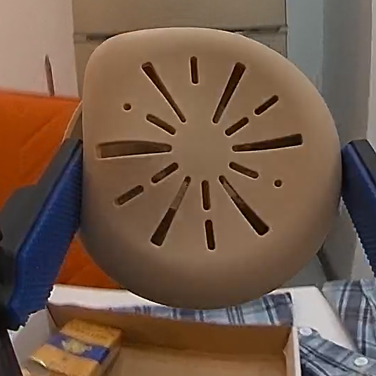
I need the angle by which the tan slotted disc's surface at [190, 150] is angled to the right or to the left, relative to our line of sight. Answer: 2° to the left
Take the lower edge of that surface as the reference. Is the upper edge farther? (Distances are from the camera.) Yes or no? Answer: yes
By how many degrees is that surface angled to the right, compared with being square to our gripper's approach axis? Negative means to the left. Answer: 2
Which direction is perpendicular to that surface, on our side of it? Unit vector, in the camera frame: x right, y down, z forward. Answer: [-0.04, -0.12, -0.99]
